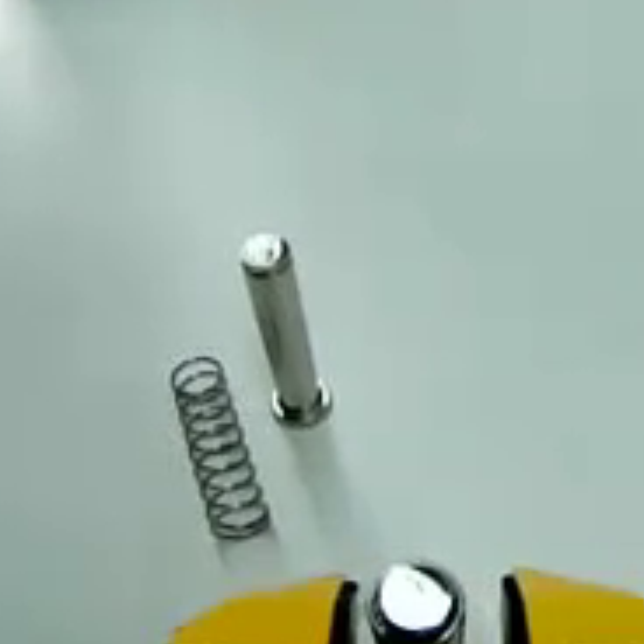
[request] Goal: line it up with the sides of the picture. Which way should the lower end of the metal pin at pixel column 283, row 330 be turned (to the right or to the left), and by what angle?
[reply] turn it 13 deg left
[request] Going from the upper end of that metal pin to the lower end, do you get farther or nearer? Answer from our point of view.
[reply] farther
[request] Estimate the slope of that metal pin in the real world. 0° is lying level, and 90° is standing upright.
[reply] 90 deg
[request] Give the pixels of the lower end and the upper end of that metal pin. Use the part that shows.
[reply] column 307, row 426 and column 261, row 233
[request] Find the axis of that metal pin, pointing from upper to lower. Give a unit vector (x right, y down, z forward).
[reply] (0.12, 0.67, 0.74)
